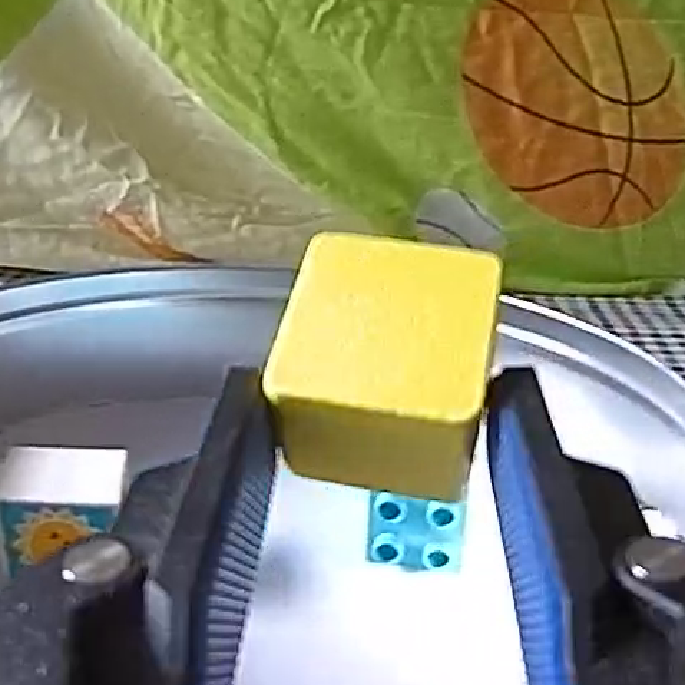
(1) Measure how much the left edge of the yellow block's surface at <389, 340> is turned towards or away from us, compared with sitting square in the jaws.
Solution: away from us by 3°
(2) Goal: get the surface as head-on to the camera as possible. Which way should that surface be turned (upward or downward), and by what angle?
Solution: turn it downward by 34°
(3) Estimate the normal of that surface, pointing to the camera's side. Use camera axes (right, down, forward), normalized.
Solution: x=-0.06, y=-0.56, z=-0.82
